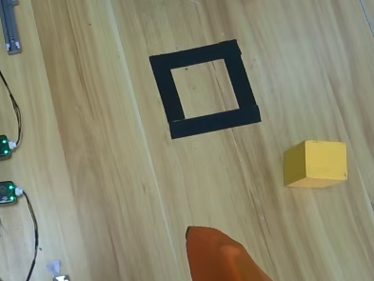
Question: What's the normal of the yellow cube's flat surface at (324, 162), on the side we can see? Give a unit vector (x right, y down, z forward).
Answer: [0.26, -0.32, -0.91]

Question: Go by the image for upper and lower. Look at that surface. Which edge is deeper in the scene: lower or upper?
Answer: Upper

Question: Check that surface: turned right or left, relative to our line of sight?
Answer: Right

